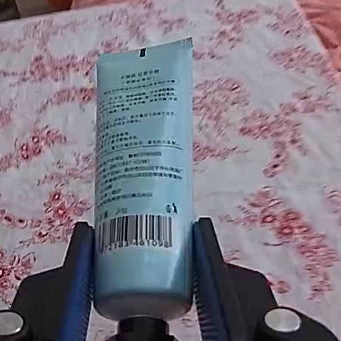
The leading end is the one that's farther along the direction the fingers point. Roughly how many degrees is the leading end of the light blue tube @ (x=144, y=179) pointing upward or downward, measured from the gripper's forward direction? Up by 33°
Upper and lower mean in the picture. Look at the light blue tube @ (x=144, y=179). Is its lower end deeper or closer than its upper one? Closer
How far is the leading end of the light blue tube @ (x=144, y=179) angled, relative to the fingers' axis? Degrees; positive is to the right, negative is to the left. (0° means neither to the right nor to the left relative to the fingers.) 1
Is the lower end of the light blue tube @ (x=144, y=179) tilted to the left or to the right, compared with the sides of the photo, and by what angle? Left by 1°
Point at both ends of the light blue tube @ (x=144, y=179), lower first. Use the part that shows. (x=143, y=321) and (x=146, y=37)
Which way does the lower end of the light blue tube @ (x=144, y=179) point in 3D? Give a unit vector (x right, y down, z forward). (0.02, 0.81, -0.59)
